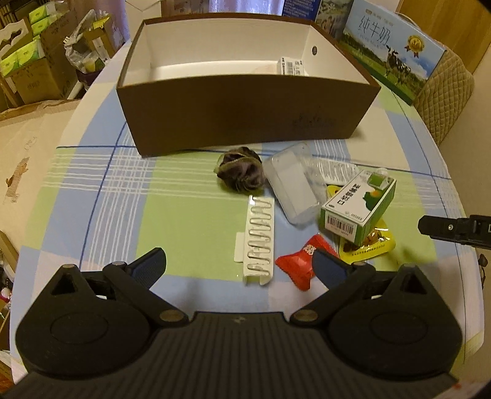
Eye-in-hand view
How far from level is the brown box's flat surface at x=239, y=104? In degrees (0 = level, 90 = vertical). 89 degrees
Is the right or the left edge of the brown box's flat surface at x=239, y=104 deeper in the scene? right
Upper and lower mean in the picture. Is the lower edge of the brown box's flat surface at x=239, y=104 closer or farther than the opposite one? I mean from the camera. farther
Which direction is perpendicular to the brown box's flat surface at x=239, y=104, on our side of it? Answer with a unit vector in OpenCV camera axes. (0.21, 0.89, -0.41)
